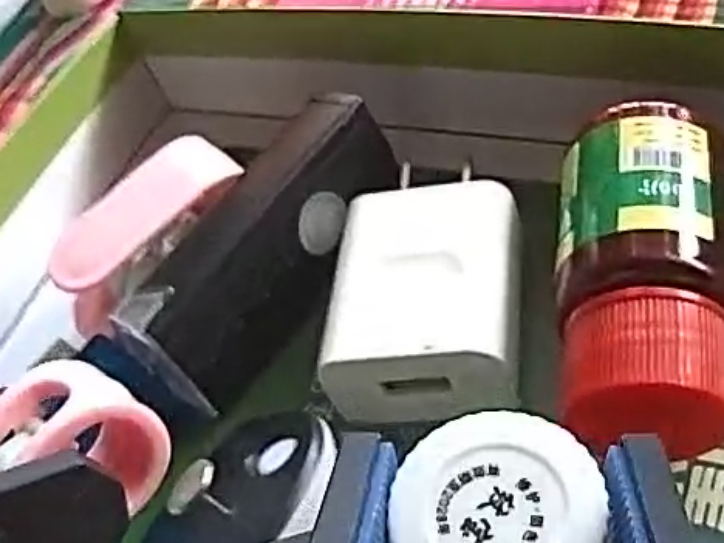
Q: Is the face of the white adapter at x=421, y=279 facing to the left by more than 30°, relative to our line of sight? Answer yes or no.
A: No.
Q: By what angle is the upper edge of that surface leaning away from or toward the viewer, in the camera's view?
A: Away from the viewer by 39°.
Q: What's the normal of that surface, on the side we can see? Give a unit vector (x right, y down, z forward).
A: (-0.29, -0.61, -0.74)
